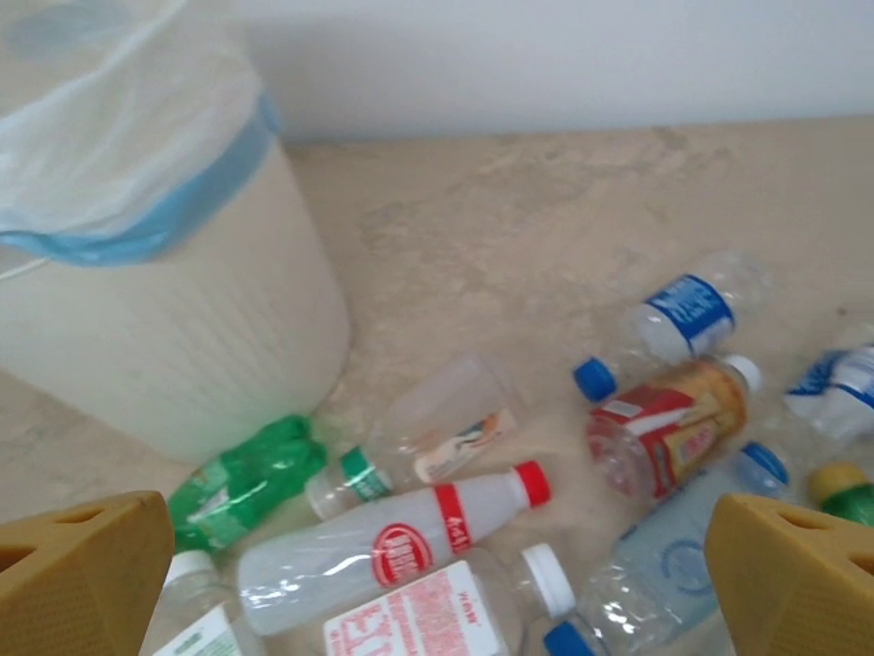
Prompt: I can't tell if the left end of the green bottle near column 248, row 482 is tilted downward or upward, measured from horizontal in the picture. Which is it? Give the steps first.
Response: Ends: left column 169, row 542; right column 317, row 430
Result: down

